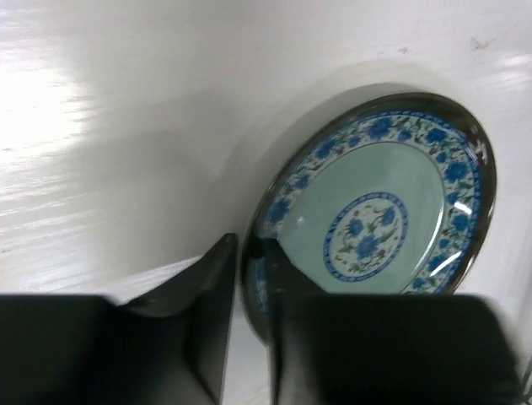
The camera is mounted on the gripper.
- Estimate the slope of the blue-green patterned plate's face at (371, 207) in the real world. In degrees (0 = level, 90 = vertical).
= 3°
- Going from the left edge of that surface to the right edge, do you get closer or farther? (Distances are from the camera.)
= farther
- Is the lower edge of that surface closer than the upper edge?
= no
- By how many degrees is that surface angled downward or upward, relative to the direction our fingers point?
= 26° upward
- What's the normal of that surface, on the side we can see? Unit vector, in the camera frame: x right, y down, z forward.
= (0.34, 0.39, -0.86)
